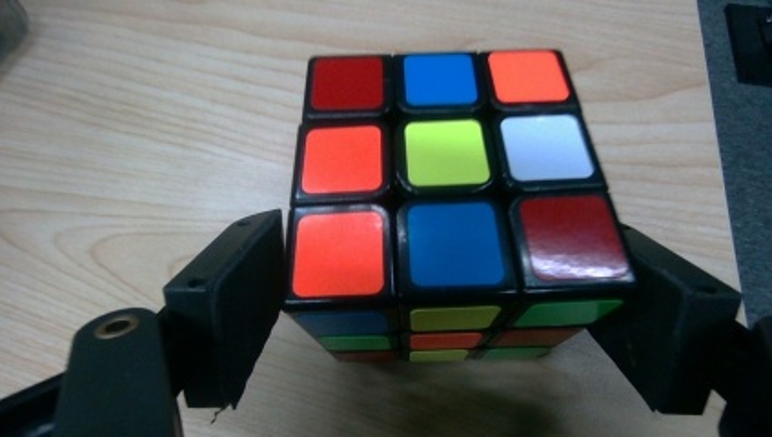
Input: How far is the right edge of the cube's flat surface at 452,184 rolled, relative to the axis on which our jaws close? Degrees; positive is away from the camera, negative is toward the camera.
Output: -3
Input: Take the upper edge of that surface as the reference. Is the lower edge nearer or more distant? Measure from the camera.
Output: nearer
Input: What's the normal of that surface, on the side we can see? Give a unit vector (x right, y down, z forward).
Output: x=-0.04, y=-0.44, z=-0.90
